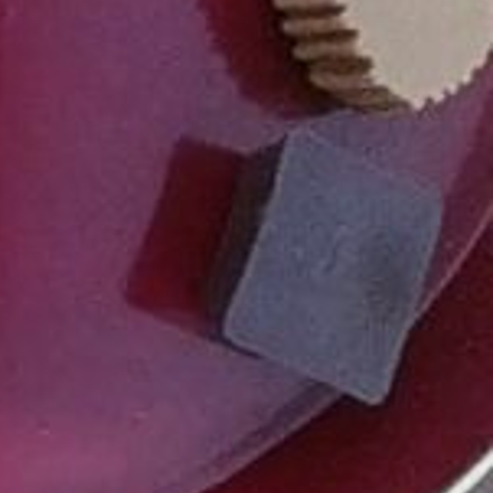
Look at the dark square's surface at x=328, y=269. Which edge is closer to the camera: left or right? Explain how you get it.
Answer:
Normal (right, down, forward): x=0.48, y=0.05, z=-0.88
Result: left
